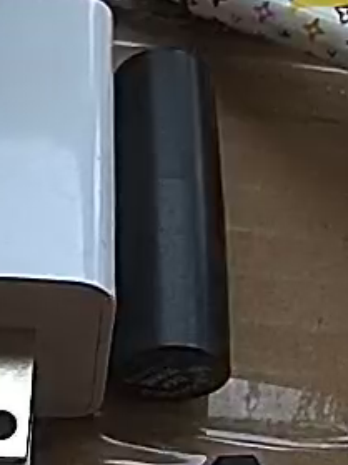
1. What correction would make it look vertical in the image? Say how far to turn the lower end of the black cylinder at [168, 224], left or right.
Turn it 1 deg left
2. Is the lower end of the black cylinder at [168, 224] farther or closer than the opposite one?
Closer
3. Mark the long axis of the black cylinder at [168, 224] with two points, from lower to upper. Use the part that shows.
[170, 402] and [161, 46]
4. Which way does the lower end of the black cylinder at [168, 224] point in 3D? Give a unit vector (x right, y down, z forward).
[0.02, 0.83, -0.55]
